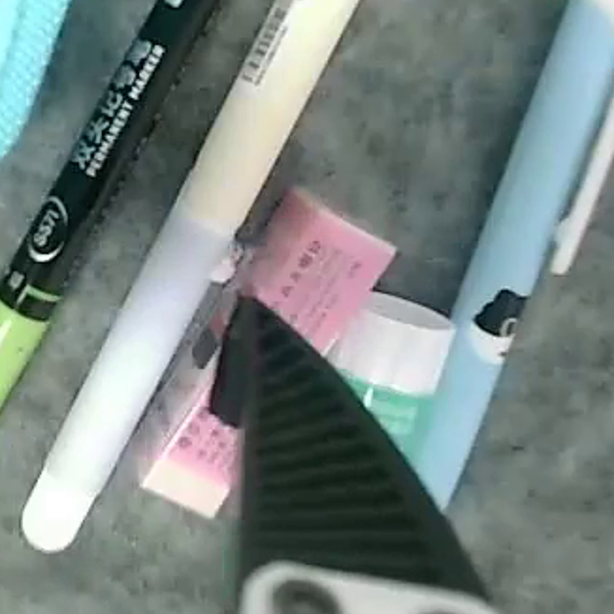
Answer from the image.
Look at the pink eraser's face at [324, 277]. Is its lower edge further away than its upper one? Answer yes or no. Yes.
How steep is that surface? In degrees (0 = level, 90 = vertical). 3 degrees.
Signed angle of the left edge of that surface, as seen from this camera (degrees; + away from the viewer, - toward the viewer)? -15
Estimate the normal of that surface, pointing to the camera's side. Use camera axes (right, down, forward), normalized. [0.24, 0.32, -0.92]
